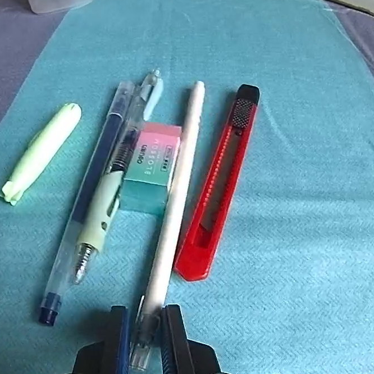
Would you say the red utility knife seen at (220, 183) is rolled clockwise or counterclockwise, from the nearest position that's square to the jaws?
clockwise
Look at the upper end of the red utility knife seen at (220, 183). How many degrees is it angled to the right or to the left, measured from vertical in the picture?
18° to the right
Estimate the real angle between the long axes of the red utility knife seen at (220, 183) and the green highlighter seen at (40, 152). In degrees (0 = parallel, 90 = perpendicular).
3°
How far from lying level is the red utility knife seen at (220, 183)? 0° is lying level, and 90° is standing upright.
3°
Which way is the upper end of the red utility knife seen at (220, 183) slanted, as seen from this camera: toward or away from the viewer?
away from the viewer
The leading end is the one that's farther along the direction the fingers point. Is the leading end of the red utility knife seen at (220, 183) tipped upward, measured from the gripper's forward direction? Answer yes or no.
yes
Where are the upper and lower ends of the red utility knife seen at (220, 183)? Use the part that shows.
(251, 85) and (186, 280)
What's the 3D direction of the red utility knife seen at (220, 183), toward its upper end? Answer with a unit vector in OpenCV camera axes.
[0.32, -0.79, 0.52]
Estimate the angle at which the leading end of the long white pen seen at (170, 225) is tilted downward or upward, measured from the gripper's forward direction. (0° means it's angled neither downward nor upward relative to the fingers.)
47° upward
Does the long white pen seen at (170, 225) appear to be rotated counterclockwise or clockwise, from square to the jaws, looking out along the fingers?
clockwise
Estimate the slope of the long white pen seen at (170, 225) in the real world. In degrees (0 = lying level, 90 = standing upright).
0°
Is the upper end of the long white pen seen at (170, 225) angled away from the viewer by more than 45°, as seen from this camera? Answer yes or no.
no
